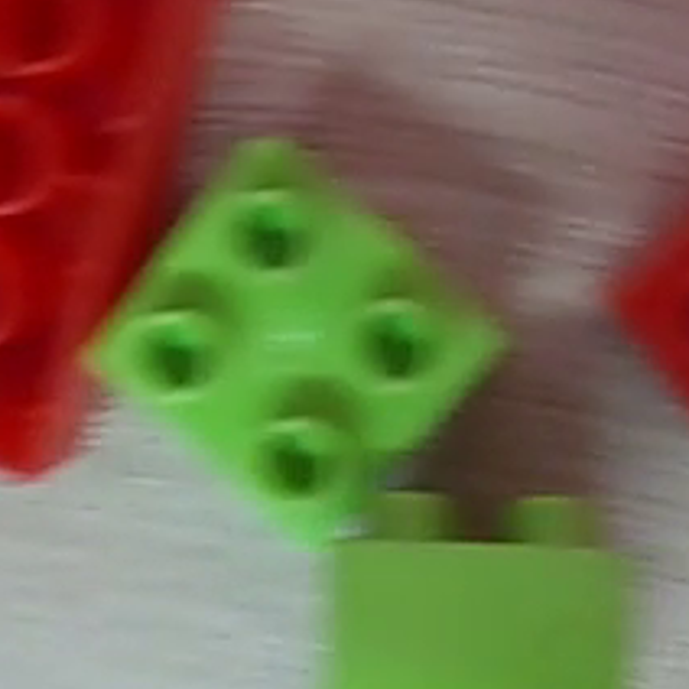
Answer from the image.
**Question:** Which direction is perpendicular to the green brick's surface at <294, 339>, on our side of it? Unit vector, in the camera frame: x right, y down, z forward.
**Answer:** [-0.07, 0.09, -0.99]

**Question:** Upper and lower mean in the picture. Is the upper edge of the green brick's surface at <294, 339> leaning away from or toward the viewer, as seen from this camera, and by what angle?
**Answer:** toward the viewer by 5 degrees

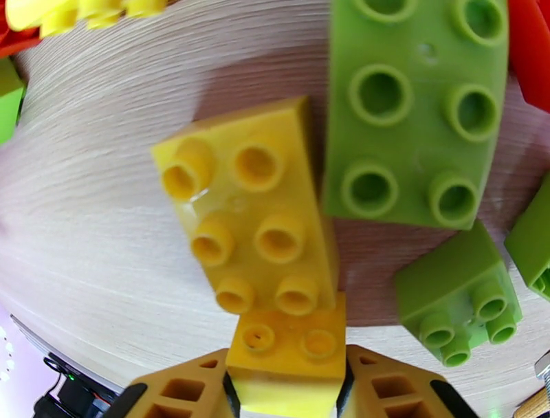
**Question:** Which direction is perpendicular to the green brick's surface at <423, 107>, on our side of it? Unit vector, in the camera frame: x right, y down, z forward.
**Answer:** [-0.27, 0.49, -0.83]

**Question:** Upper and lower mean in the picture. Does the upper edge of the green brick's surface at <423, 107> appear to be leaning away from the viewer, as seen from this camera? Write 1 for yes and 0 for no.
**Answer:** 0

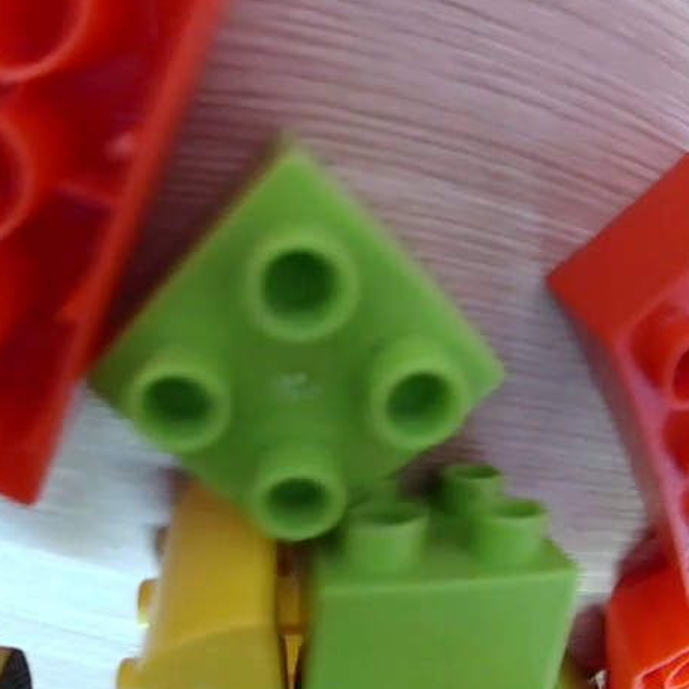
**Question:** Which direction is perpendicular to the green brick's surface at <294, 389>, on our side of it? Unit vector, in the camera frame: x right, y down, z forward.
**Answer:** [0.13, 0.40, -0.91]

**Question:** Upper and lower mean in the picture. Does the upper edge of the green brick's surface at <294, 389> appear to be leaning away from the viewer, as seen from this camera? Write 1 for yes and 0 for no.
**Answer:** 0

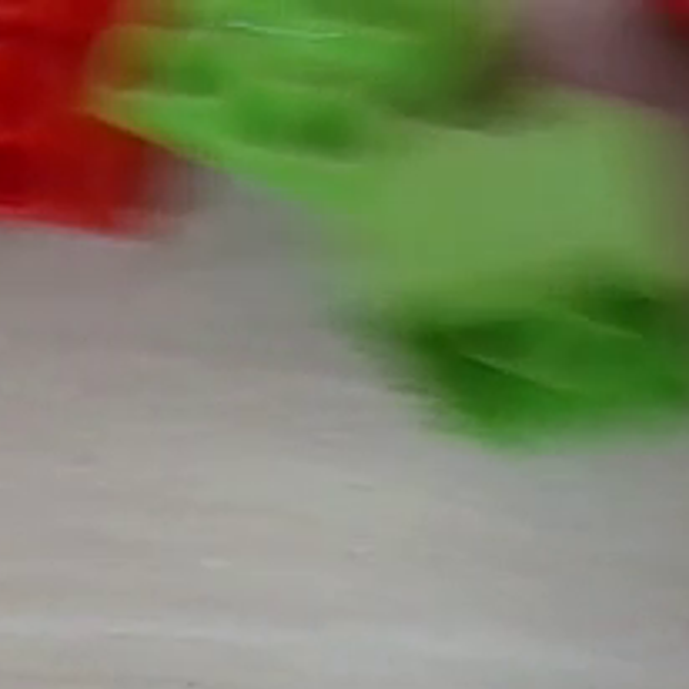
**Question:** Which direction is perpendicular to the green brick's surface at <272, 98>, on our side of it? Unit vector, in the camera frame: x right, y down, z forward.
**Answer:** [-0.33, -0.10, -0.94]

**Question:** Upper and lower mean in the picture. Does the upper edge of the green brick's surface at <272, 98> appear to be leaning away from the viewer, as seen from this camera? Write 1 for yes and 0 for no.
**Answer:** 1

